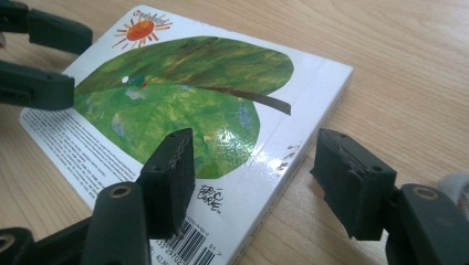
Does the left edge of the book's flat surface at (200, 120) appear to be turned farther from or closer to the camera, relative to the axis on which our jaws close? farther
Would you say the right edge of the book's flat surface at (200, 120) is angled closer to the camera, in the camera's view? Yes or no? yes
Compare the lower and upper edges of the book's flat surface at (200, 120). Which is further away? upper
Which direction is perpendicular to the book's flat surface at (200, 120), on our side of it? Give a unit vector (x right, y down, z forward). x=-0.23, y=-0.46, z=-0.86
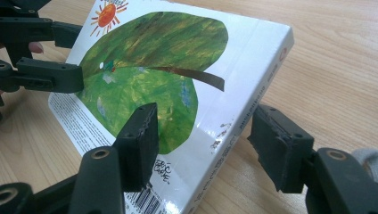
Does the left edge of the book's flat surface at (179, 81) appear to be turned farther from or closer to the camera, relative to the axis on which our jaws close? farther
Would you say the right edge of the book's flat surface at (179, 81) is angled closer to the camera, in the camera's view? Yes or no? yes
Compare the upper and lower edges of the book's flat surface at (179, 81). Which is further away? upper
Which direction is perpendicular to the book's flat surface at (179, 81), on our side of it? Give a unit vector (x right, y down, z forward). x=-0.45, y=-0.25, z=-0.86
